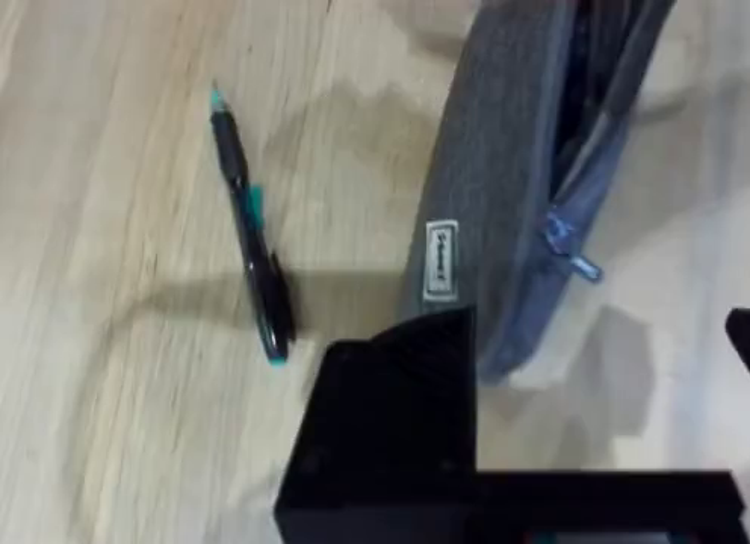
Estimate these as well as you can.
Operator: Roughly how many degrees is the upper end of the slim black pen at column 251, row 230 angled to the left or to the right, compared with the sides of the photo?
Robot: Left by 15°
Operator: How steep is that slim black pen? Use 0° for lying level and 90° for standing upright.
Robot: 0°
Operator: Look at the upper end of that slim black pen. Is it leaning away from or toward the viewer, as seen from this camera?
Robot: Away
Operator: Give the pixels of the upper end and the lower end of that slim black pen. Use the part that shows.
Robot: column 214, row 88 and column 286, row 362
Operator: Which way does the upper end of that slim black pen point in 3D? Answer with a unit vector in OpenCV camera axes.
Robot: x=-0.25, y=-0.97, z=0.07
